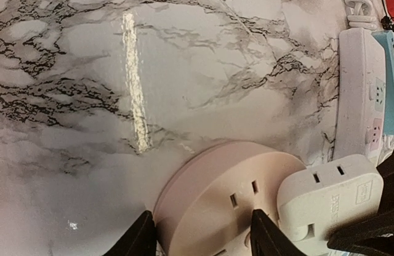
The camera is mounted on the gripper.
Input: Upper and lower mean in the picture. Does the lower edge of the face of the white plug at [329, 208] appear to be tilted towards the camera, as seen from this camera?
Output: no
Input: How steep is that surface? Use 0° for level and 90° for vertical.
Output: 39 deg
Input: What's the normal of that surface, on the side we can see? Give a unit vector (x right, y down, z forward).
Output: (-0.21, 0.40, -0.89)
